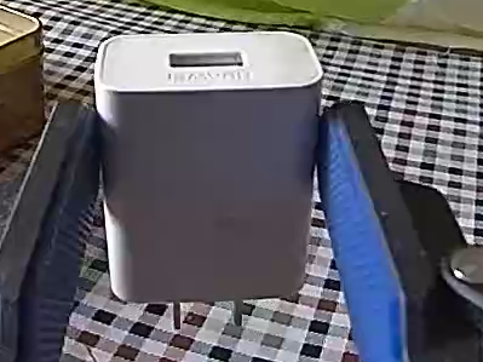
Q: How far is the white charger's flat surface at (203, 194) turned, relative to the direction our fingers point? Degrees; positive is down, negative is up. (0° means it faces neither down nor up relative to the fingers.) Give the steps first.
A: Normal (right, down, forward): x=0.09, y=0.58, z=-0.81
Fingers: x=-0.05, y=-0.56, z=0.83
Result: 1
